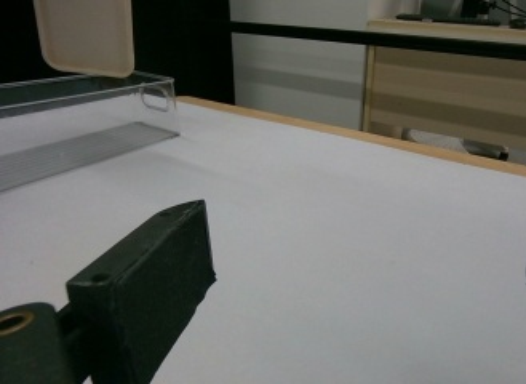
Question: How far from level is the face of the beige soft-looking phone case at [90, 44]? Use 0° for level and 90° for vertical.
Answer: 82 degrees

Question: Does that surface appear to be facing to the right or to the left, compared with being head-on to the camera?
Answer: left

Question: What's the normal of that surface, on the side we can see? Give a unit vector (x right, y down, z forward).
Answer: x=-0.08, y=0.34, z=-0.94

